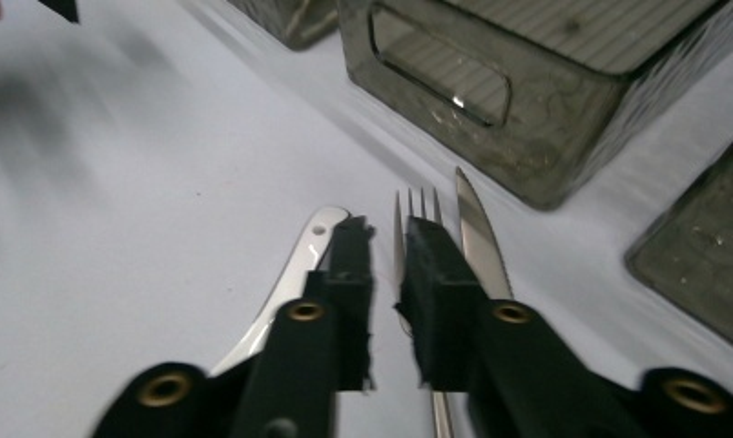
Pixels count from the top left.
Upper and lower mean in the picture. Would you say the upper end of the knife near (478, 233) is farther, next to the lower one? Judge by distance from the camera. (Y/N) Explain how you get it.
Ends: upper (457, 168); lower (499, 301)
Axis, lower to upper (right, down, forward): x=-0.12, y=-0.84, z=0.53
Result: Y
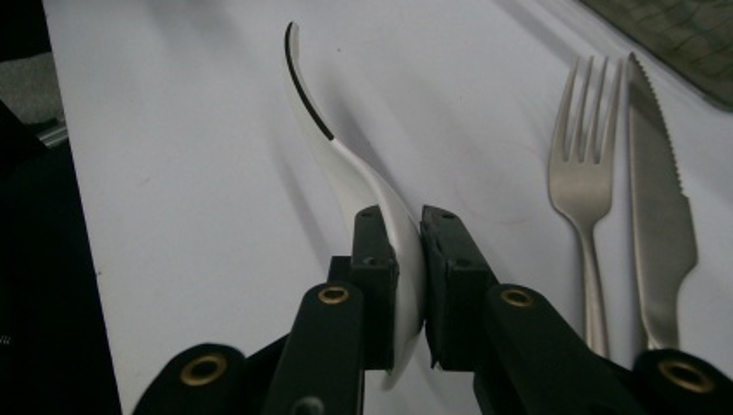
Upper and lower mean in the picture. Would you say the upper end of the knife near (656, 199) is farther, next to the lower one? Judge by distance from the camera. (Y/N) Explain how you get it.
Ends: upper (641, 51); lower (671, 351)
Axis, lower to upper (right, down, forward): x=0.22, y=-0.89, z=0.39
Result: Y
